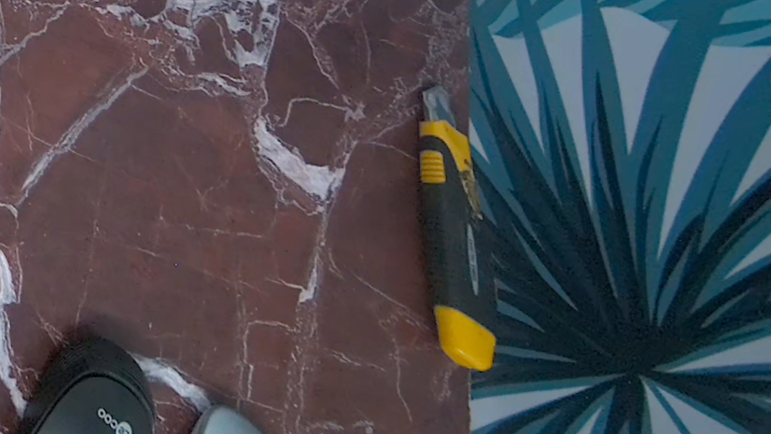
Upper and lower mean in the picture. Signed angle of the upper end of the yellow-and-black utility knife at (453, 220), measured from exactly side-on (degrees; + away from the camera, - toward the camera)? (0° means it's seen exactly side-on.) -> 7
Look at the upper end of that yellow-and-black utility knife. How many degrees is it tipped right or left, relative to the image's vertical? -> left by 8 deg
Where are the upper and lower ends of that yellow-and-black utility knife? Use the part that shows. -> (434, 86) and (474, 369)
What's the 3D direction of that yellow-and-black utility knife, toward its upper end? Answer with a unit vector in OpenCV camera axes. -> [0.01, -0.99, 0.12]
